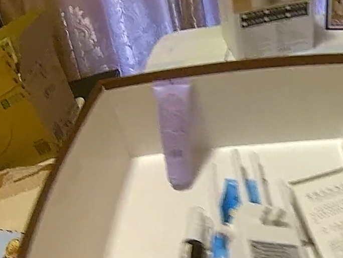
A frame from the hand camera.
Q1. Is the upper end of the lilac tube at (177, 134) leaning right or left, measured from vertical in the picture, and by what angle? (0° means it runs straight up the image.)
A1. 6° left

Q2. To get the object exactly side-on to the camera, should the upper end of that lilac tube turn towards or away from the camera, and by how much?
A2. turn it 7° away from the camera

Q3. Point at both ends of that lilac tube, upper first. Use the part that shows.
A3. (172, 78) and (184, 189)

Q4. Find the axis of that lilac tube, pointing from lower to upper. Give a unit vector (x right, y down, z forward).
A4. [-0.13, -0.99, -0.11]

